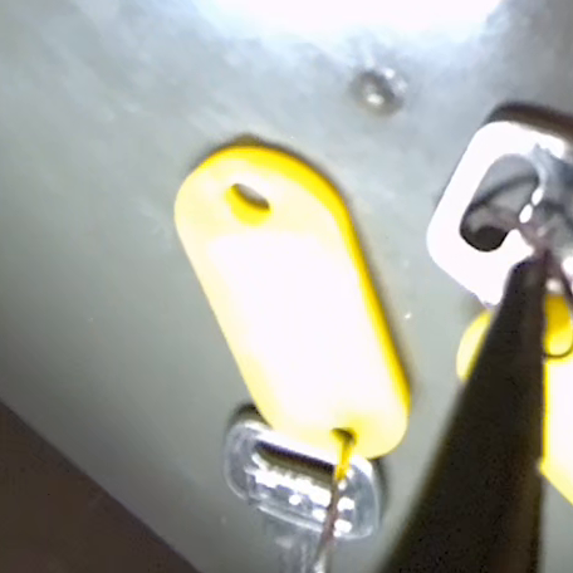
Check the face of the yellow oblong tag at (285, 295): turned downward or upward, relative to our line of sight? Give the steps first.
Normal (right, down, forward): (-0.42, 0.72, -0.56)
Result: Downward
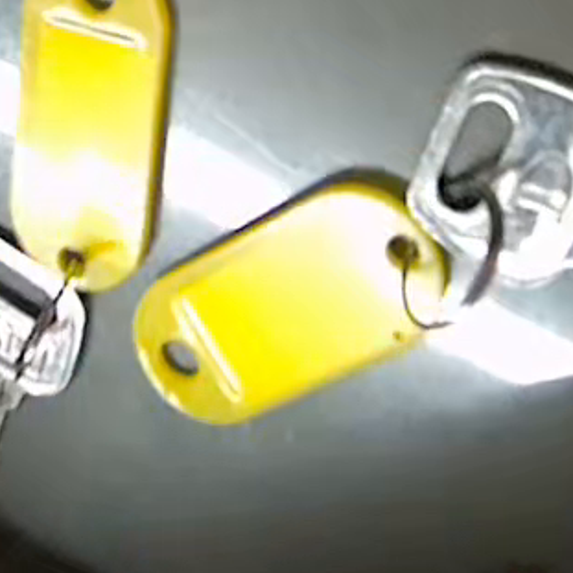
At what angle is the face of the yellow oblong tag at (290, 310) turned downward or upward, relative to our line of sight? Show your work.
Normal (right, down, forward): (-0.30, 0.45, -0.84)
Result: Downward by 29°
